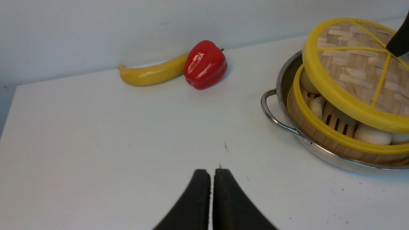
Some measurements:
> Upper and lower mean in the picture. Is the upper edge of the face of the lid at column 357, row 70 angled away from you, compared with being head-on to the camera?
Yes
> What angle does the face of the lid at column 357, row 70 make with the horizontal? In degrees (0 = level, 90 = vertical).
11 degrees
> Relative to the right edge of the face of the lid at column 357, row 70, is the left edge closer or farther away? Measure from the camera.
Closer
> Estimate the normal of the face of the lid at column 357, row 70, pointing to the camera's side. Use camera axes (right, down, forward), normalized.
(0.08, -0.54, -0.84)
